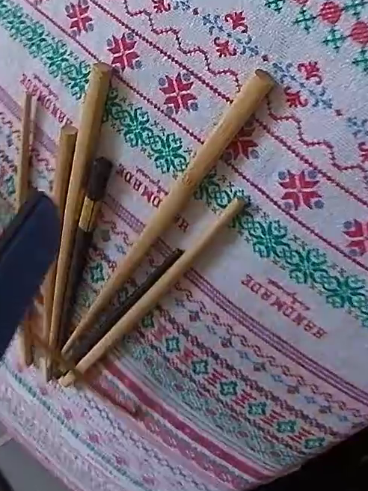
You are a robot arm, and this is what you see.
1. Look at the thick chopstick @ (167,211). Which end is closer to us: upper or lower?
the upper end
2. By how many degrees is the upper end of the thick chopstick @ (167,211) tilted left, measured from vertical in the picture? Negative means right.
-36
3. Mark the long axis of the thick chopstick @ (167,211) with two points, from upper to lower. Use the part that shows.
(266,72) and (67,346)
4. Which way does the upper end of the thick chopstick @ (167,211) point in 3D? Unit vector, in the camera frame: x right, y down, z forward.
x=0.45, y=-0.55, z=-0.71
